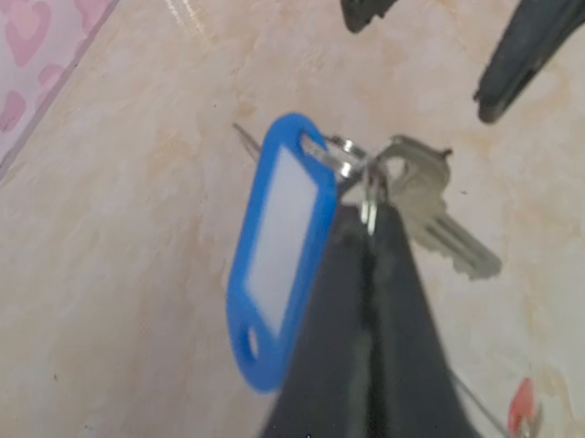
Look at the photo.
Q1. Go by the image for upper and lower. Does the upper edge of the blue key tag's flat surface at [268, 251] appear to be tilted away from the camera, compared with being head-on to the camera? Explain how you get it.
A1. Normal (right, down, forward): [-0.77, 0.07, -0.63]
Result: No

